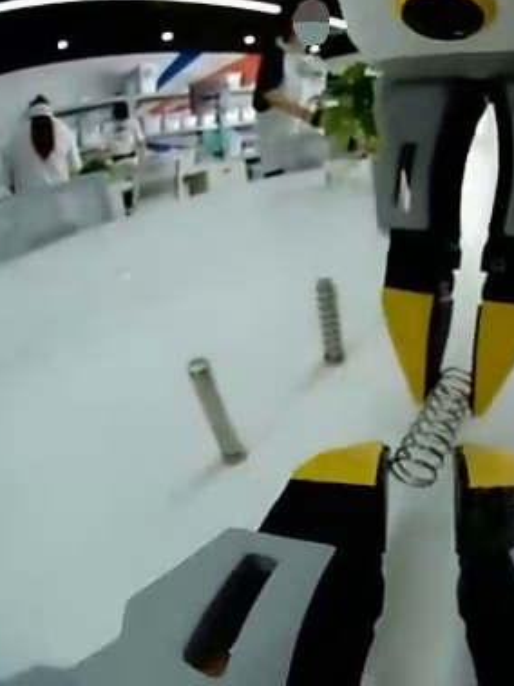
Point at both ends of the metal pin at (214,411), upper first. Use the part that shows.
(195,359) and (237,463)
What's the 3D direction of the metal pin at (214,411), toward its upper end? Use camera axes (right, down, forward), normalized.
x=-0.20, y=-0.85, z=-0.49
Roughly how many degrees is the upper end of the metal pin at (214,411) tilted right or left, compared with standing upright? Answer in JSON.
{"direction": "left", "degrees": 1}
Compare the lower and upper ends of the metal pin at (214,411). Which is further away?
Lower.
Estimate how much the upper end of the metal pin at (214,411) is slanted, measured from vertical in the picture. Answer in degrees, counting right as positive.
-22
